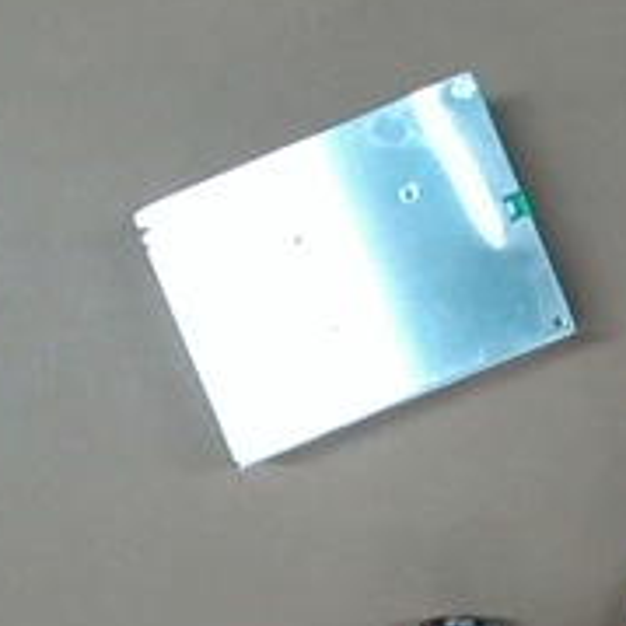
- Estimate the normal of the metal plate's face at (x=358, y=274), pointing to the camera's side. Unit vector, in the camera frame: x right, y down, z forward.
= (-0.14, -0.02, -0.99)
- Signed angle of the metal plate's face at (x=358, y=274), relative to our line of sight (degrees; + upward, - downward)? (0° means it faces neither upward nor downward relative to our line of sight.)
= 3
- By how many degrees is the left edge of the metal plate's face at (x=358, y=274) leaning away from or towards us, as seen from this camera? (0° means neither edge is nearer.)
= away by 6°
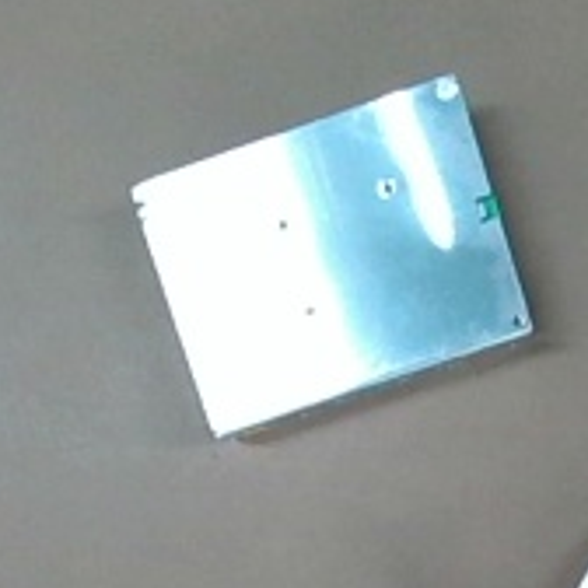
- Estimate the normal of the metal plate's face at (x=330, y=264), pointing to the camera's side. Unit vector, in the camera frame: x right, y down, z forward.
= (-0.12, -0.11, -0.99)
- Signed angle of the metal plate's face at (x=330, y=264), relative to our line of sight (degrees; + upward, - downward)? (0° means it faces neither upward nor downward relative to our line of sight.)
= 8
